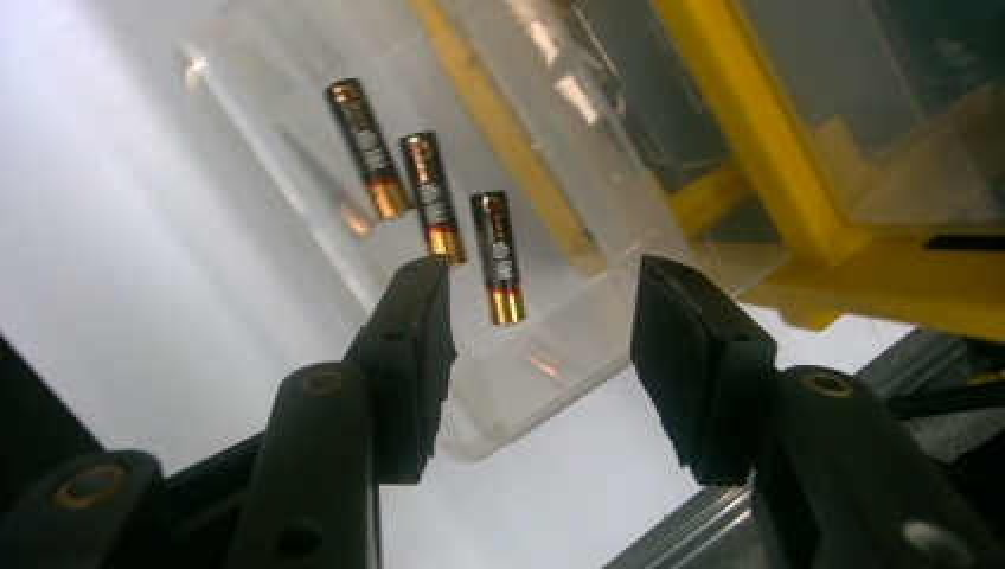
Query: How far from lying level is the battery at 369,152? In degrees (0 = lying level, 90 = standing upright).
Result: 1 deg
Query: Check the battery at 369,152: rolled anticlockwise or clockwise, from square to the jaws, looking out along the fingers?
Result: anticlockwise
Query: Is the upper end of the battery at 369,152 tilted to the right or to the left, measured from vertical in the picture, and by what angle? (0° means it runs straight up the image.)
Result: 24 deg left
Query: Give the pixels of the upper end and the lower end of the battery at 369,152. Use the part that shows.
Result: 338,81 and 398,217
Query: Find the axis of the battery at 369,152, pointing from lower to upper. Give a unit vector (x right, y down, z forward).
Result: [-0.39, -0.91, -0.14]
